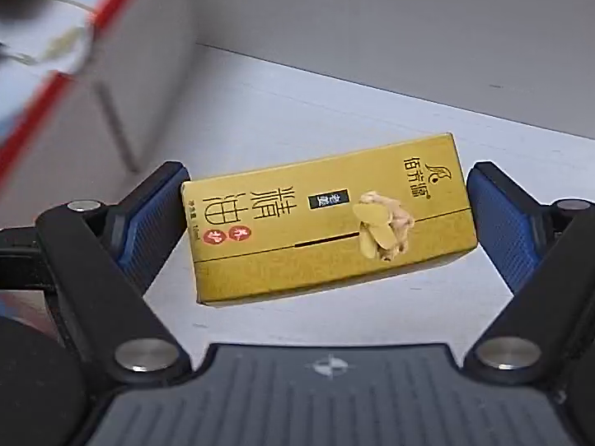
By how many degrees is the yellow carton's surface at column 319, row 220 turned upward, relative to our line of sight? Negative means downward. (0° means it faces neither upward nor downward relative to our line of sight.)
7
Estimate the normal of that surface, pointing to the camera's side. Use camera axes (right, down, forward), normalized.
(0.03, -0.12, -0.99)
